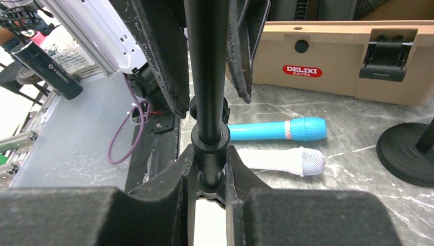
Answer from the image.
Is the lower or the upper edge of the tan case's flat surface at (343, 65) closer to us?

the upper edge

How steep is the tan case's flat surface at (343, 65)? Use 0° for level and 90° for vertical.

82°

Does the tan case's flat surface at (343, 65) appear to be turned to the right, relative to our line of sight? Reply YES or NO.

NO

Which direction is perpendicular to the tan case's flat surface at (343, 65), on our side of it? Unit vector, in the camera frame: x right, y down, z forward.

x=-0.45, y=0.84, z=-0.31

